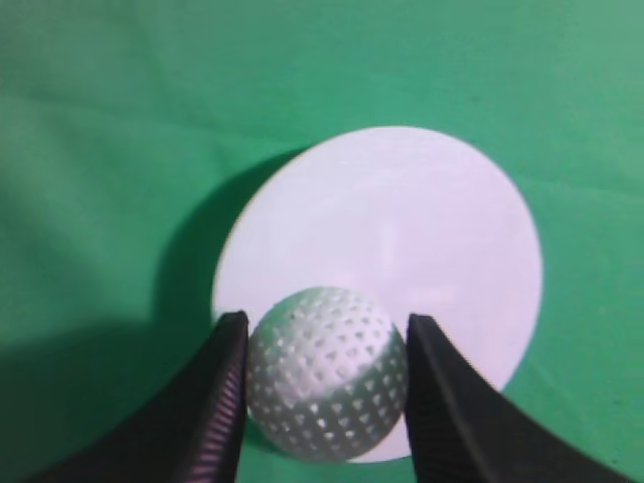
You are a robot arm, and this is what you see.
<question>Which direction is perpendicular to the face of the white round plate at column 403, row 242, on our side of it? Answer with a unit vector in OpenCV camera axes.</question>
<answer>x=0.16, y=0.17, z=-0.97</answer>
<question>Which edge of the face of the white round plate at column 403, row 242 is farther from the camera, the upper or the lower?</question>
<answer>The lower edge</answer>
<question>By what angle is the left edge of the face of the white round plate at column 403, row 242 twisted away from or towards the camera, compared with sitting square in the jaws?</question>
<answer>Towards the camera by 9°</answer>
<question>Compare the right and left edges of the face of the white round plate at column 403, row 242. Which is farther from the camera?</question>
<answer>The right edge</answer>
